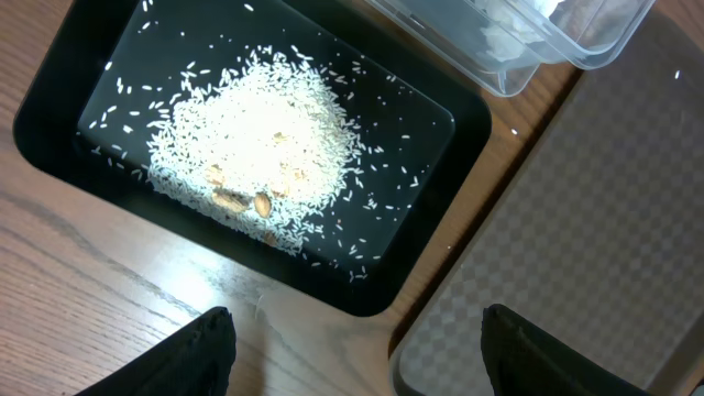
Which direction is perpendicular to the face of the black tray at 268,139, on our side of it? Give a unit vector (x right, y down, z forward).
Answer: (0.16, 0.16, -0.97)
